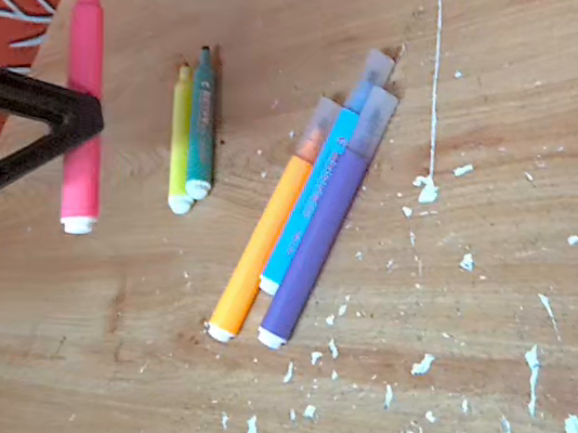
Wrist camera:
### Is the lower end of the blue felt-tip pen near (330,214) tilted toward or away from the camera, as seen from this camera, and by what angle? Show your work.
Ends: lower (268,347); upper (387,91)
Axis, upper to lower (right, down, forward): [-0.45, 0.89, -0.05]
Result: Toward the camera by 4 degrees.

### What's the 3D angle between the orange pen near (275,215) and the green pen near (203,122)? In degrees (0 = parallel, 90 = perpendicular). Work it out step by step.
Ends: upper (330,100); lower (216,339)
Axis, lower to upper (right, down, forward): [0.44, -0.90, 0.03]
Other ends: upper (207,46); lower (199,199)
Other axis, lower to upper: [-0.05, -0.84, 0.55]
Result: 42 degrees.

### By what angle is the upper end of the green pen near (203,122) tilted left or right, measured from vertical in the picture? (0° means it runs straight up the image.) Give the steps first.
Ends: upper (207,46); lower (199,199)
Result: Right by 3 degrees.

